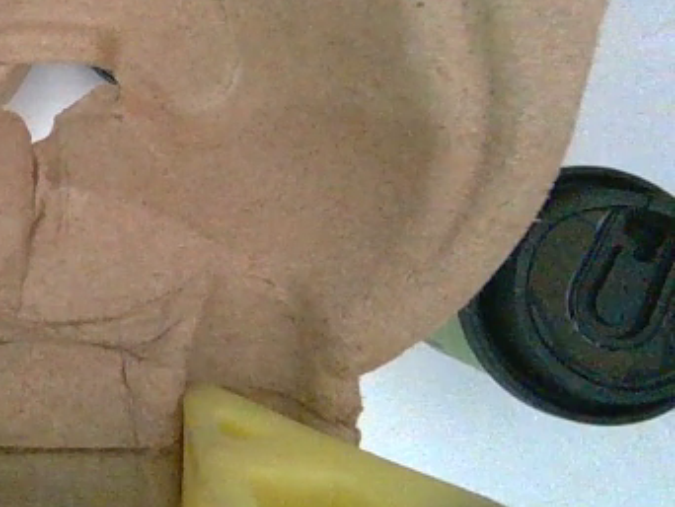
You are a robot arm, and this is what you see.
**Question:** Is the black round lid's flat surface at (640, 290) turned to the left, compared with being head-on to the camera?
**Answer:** No.

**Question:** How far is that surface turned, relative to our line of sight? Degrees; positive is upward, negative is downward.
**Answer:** -6

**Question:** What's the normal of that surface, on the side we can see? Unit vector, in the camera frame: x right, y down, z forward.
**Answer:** (0.19, 0.06, -0.98)

